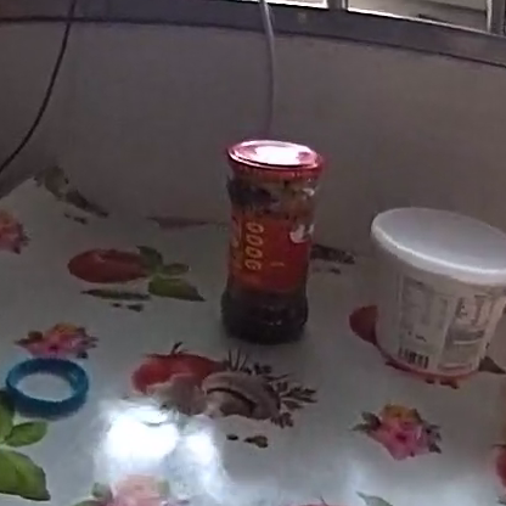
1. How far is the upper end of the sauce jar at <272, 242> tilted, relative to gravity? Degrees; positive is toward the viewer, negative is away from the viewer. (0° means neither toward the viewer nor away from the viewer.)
-1
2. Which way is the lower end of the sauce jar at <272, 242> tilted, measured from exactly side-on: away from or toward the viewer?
away
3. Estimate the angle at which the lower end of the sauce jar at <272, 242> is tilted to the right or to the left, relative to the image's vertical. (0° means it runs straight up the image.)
left by 3 degrees
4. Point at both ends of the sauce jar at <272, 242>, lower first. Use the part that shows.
<264, 343> and <276, 140>
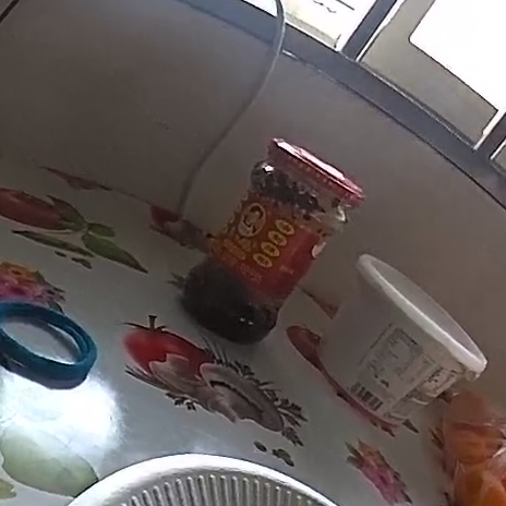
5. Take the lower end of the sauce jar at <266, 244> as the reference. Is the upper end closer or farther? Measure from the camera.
closer
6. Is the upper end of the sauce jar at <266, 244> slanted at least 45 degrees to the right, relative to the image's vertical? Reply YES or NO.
NO
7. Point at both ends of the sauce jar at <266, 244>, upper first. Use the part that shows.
<319, 159> and <212, 331>
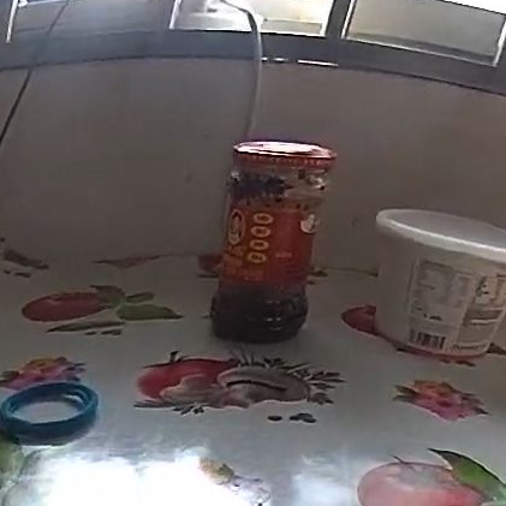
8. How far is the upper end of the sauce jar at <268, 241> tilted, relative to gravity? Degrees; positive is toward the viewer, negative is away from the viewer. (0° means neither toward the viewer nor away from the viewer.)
0
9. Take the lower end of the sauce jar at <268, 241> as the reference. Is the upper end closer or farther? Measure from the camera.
closer
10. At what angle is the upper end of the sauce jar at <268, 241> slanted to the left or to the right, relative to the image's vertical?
right by 10 degrees
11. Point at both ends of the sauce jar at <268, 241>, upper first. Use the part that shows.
<288, 141> and <252, 342>
